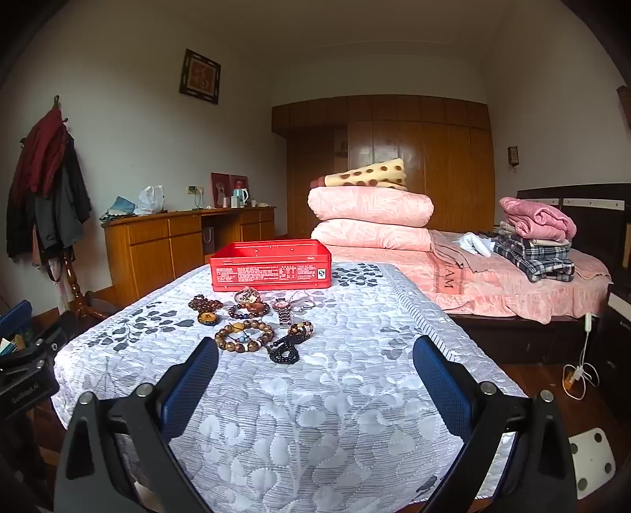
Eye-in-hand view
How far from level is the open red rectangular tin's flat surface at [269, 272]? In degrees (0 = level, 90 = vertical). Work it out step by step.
Normal (right, down, forward): [0.13, 0.19, -0.97]
Up: [0.01, -0.98, -0.21]
Result: 89°
